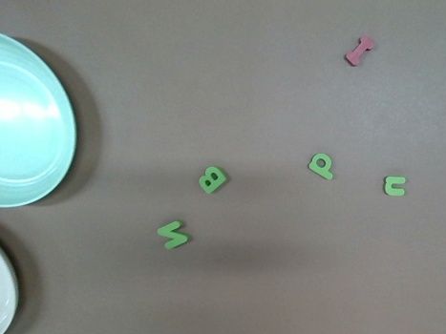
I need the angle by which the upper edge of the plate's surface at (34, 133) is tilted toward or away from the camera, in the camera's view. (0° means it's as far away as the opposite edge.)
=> Toward by 1°
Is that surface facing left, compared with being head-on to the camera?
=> Yes
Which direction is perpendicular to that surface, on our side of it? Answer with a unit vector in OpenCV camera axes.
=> [-0.25, 0.05, -0.97]
